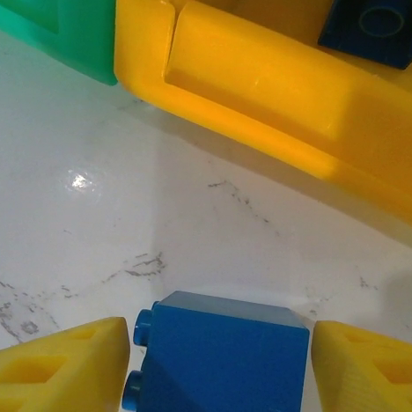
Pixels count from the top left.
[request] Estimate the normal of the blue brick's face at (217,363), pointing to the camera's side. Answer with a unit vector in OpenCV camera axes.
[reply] x=-0.06, y=-0.15, z=-0.99
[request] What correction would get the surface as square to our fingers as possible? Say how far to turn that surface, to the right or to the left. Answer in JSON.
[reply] {"turn": "right", "degrees": 1}
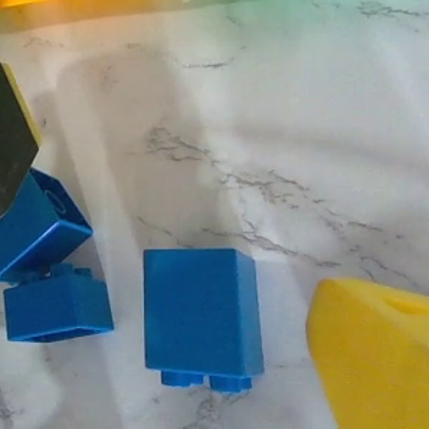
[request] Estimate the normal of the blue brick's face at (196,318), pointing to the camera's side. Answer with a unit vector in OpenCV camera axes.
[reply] x=-0.24, y=-0.20, z=-0.95
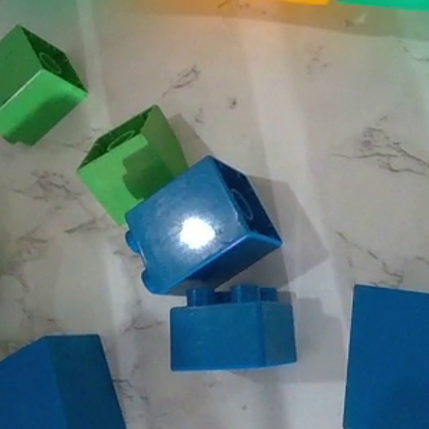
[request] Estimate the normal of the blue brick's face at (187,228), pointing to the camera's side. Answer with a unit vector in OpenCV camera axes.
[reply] x=-0.44, y=-0.14, z=-0.89
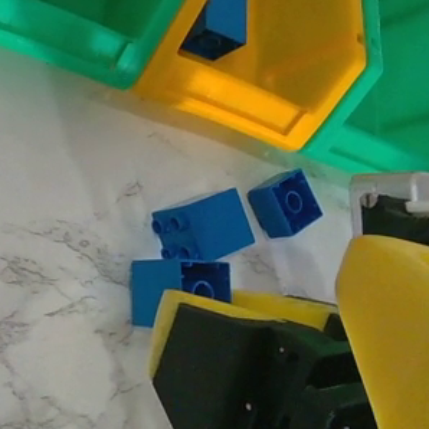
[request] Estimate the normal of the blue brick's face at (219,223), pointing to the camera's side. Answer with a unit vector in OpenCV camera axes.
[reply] x=0.64, y=-0.13, z=-0.76
